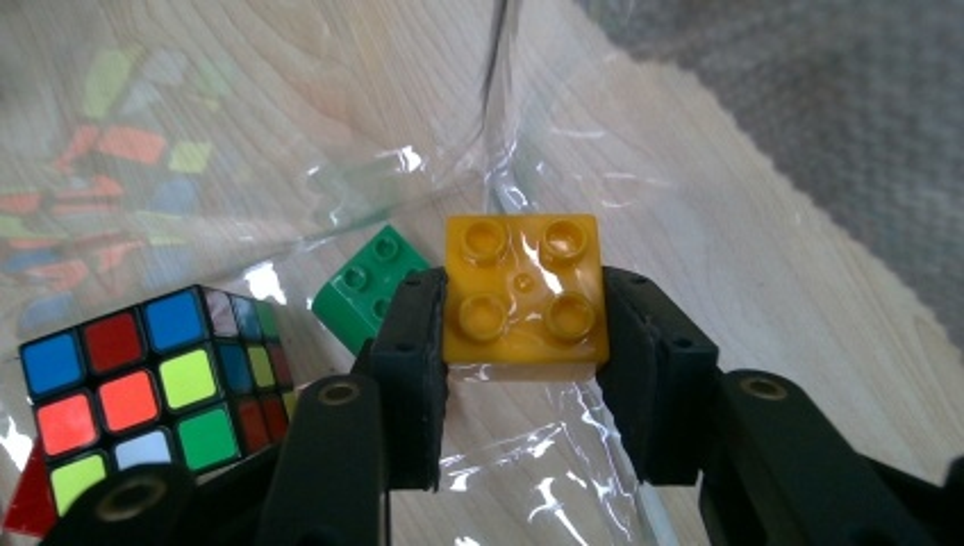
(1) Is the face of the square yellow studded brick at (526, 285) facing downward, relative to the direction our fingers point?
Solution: No.
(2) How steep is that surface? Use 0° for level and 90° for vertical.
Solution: 14°.
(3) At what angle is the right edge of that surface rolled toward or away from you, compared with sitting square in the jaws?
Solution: Toward by 4°.
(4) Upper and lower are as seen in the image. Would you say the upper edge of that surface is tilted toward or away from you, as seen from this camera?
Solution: Away.
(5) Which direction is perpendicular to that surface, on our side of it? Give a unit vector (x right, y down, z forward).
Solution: [-0.07, -0.37, -0.93]
